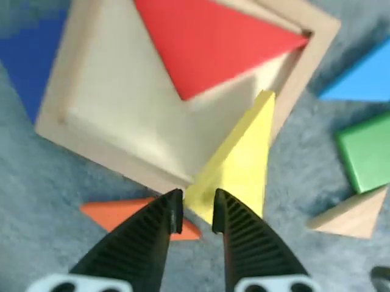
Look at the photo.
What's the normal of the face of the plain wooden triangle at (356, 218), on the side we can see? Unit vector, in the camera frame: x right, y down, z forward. x=-0.11, y=0.29, z=-0.95
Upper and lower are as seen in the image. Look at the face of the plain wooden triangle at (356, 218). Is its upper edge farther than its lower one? No
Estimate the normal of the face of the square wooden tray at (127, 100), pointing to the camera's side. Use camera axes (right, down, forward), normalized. x=-0.08, y=0.27, z=-0.96
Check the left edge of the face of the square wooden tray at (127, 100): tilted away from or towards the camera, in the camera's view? Away
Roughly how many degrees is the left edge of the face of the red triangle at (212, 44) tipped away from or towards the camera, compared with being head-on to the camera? 2° away
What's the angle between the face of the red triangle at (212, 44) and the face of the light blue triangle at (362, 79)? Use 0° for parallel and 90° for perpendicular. 3°
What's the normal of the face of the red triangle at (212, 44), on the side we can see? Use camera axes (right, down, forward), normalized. x=-0.10, y=0.26, z=-0.96
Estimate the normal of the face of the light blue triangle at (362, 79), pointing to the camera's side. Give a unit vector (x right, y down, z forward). x=-0.11, y=0.30, z=-0.95
